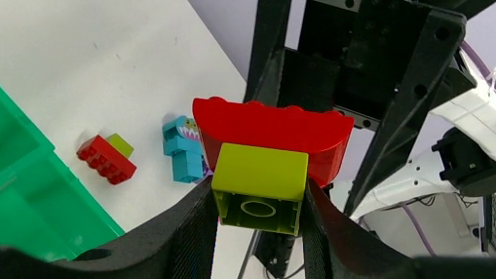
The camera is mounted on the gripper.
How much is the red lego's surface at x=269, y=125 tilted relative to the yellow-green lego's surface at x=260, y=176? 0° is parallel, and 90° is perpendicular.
2 degrees.
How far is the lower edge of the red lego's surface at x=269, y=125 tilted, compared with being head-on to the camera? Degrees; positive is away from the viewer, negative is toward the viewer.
-31
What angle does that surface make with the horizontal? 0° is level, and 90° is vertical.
54 degrees.
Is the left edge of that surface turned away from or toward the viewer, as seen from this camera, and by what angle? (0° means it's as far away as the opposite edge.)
Away from the viewer by 1 degree.
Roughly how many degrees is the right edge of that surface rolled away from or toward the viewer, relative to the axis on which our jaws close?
0 degrees.
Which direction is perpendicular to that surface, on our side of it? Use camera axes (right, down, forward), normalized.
[-0.06, -0.48, -0.88]
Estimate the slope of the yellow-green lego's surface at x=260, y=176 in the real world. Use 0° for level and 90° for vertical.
54 degrees.
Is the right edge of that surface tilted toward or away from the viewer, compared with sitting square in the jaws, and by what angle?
0 degrees.
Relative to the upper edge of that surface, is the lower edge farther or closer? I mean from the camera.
Closer.
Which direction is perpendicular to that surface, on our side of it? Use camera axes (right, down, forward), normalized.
[-0.06, -0.51, -0.86]
